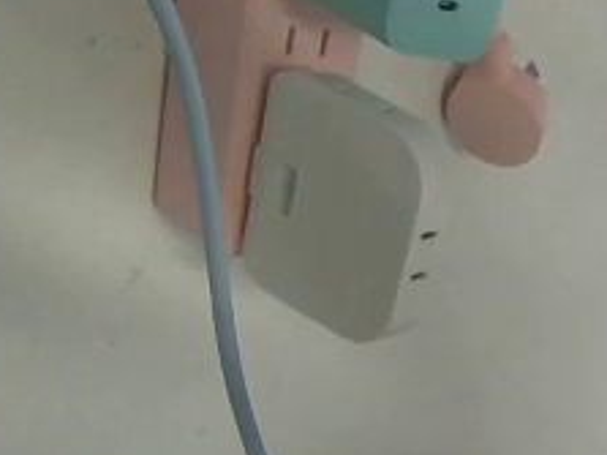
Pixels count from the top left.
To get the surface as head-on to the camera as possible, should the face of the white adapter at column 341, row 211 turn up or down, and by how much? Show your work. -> Normal (right, down, forward): [-0.67, 0.10, -0.73]
Result: Turn it 7° up.
